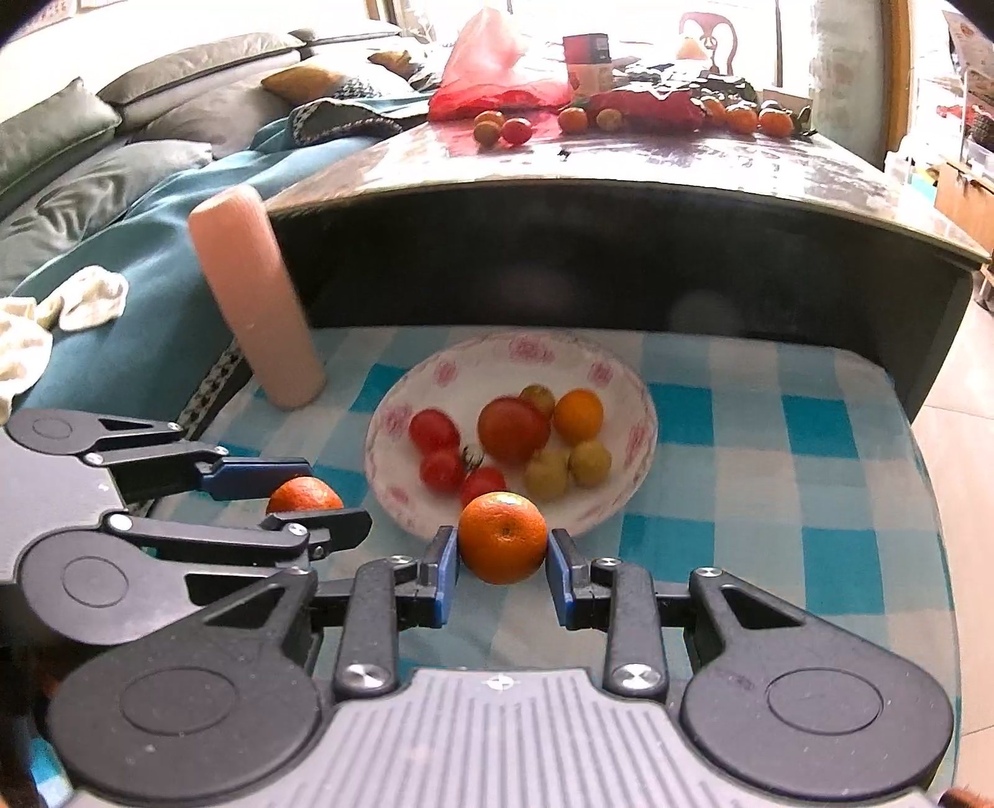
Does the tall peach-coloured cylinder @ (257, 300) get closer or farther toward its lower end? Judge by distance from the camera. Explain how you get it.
Ends: lower (306, 403); upper (215, 194)
Axis, upper to lower (right, down, forward): (0.11, 0.72, 0.68)
Result: farther

